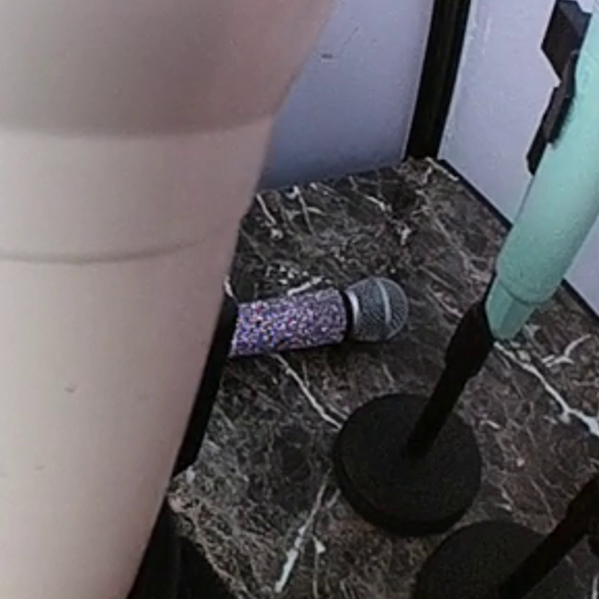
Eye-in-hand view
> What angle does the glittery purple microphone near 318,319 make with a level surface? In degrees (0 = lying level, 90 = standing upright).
7 deg
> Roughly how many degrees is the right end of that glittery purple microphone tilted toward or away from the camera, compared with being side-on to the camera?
15 deg away
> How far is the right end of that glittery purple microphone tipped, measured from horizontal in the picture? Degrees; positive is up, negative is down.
9
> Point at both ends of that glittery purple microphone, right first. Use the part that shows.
407,304 and 228,333
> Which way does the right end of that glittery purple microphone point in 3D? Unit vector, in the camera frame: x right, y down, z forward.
[0.96, -0.14, 0.23]
